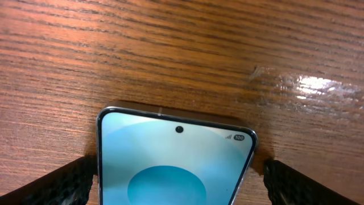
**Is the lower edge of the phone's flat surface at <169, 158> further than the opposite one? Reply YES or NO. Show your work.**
Normal (right, down, forward): (0.01, 0.39, -0.92)
Result: YES

